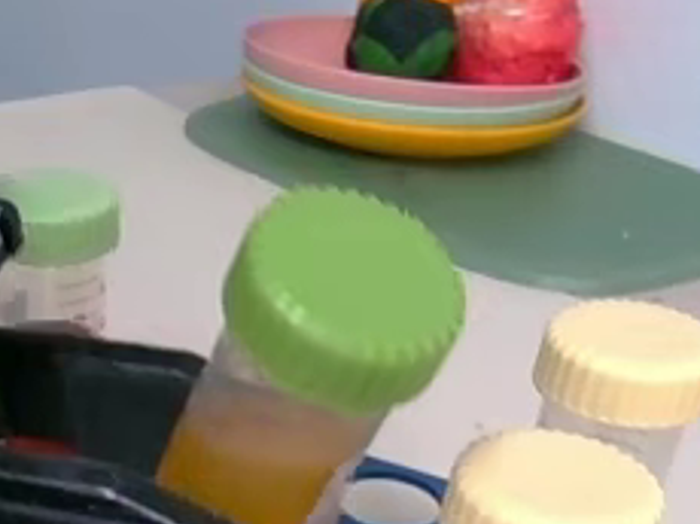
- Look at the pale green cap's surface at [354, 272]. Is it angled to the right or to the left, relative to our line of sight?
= right
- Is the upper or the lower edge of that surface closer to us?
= lower
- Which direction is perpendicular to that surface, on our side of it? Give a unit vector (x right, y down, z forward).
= [0.35, -0.71, -0.61]
